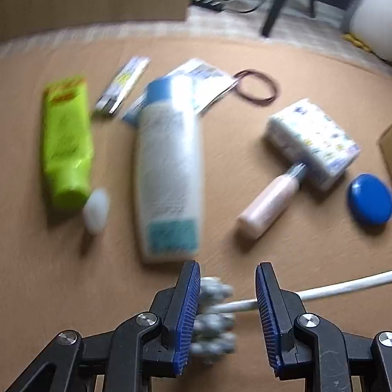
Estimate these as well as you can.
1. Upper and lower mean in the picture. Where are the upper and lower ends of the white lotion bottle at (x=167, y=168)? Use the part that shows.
(x=169, y=74) and (x=171, y=261)
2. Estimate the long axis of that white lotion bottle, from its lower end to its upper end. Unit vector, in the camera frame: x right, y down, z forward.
(-0.06, -0.94, 0.32)
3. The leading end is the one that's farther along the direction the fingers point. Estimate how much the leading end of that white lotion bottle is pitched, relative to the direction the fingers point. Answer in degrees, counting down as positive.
-57
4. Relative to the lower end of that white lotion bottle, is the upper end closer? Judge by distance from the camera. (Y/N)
N
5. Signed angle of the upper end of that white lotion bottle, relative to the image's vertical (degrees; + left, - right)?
0
